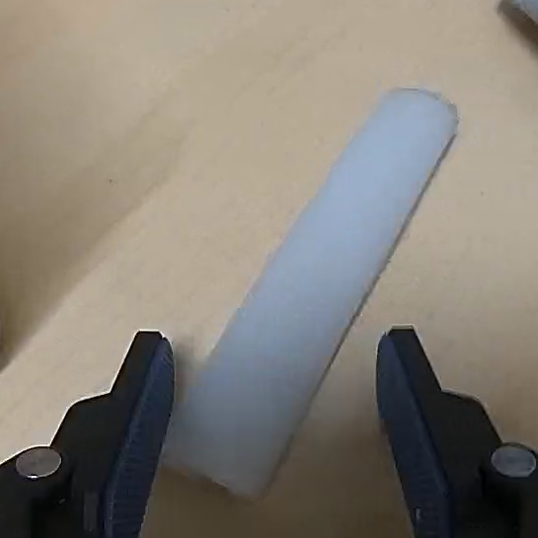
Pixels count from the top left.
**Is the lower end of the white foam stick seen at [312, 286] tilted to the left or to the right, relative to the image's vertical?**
left

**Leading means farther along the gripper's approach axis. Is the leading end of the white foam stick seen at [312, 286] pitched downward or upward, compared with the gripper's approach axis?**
up

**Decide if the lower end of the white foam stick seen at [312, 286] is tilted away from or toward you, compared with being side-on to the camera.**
toward

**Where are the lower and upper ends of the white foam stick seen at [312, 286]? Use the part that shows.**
[193, 479] and [425, 89]

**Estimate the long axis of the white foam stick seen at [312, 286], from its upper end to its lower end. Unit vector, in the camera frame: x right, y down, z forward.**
(-0.51, 0.81, -0.30)

